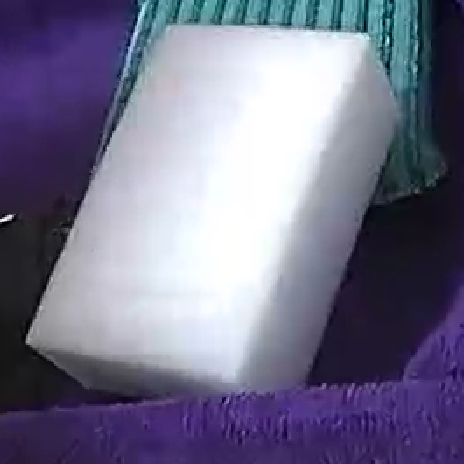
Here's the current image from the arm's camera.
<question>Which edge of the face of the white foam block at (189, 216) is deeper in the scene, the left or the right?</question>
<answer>the left edge</answer>
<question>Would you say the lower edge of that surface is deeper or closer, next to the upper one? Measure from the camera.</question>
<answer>closer</answer>
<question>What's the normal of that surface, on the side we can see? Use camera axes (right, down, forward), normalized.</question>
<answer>(-0.37, -0.47, -0.80)</answer>
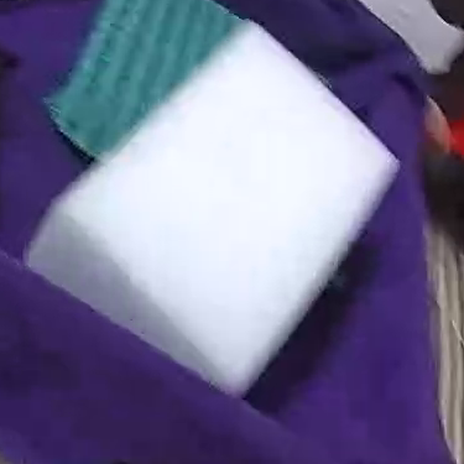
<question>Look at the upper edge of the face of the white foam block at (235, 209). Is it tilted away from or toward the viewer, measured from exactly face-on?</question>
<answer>away from the viewer</answer>
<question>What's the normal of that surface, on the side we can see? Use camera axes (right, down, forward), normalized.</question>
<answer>(0.44, -0.42, -0.79)</answer>
